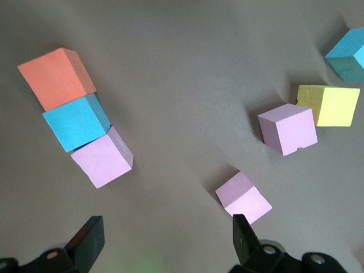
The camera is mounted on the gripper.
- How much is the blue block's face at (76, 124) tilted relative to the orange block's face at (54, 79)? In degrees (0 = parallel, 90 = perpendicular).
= 3°
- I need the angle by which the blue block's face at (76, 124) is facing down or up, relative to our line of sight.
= down by 11°
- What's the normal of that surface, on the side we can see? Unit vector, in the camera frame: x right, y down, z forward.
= x=0.13, y=0.23, z=-0.96
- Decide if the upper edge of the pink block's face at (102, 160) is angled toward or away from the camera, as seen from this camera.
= toward the camera
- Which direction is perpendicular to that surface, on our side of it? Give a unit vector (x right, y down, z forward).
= x=0.13, y=0.25, z=-0.96
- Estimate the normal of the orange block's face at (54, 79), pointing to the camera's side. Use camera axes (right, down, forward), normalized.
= x=0.11, y=0.28, z=-0.95
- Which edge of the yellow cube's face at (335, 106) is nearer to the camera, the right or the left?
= the left edge
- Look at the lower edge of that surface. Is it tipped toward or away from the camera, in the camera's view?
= away from the camera
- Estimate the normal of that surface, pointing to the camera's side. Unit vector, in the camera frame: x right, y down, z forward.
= x=0.11, y=0.28, z=-0.95
